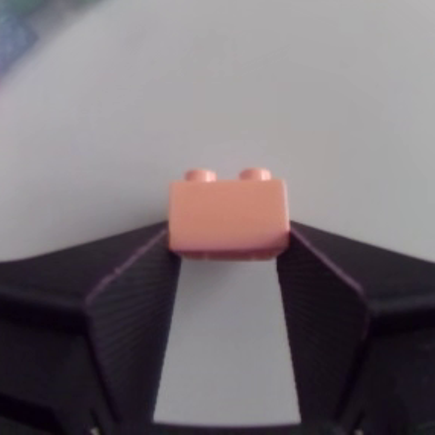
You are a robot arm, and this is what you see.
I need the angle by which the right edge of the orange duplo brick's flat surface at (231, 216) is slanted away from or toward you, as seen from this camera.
2° toward me
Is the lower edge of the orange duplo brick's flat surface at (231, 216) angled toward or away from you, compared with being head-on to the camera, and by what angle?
8° toward me
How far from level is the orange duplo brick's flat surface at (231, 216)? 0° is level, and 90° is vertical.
7°
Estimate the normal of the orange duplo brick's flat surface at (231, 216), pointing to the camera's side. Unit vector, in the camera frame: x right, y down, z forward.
x=-0.07, y=-0.13, z=-0.99
